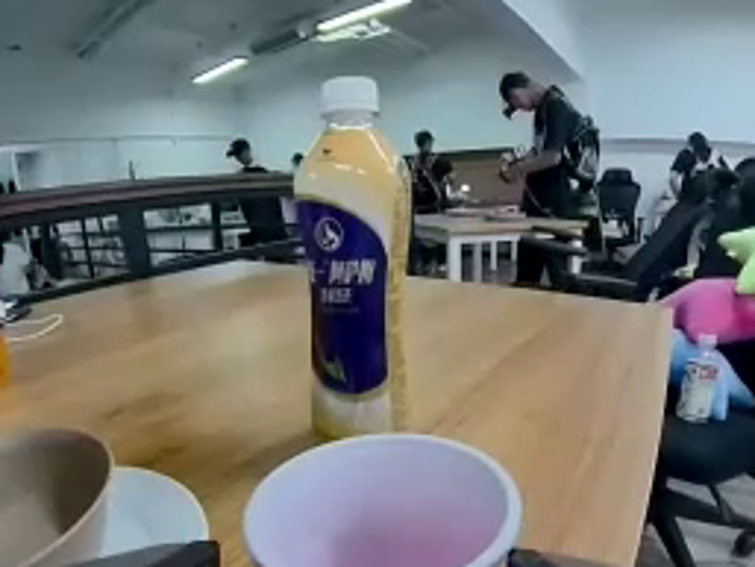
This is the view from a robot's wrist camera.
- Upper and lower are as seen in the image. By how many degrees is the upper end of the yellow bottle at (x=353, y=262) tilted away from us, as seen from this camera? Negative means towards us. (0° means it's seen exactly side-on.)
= -7
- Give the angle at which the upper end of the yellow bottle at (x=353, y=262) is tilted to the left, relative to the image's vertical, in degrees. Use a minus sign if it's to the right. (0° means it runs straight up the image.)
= 2
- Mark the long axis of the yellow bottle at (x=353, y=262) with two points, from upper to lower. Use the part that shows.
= (x=346, y=78) and (x=359, y=438)
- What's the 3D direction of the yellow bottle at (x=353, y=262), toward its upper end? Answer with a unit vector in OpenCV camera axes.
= (-0.03, -0.99, -0.15)
